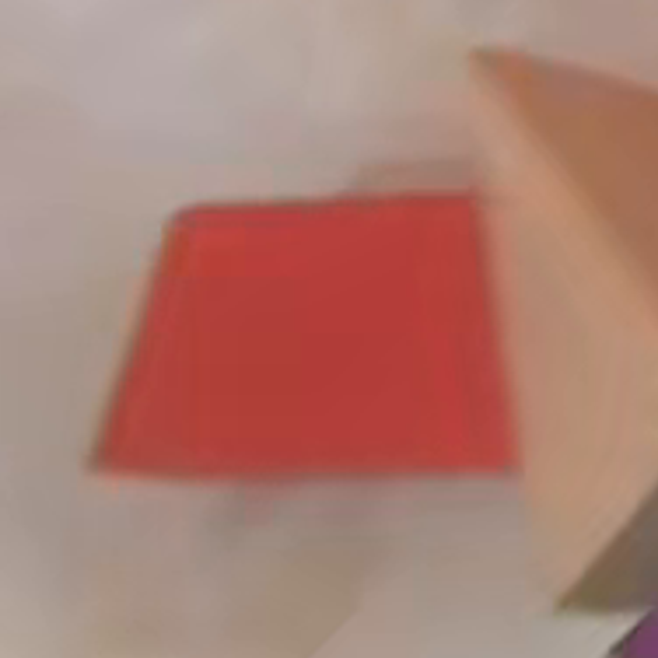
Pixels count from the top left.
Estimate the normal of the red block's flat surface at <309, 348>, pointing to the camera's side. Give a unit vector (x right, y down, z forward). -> x=-0.77, y=-0.22, z=-0.60
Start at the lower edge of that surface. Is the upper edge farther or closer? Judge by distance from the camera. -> farther
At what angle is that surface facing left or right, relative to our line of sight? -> 53 deg left
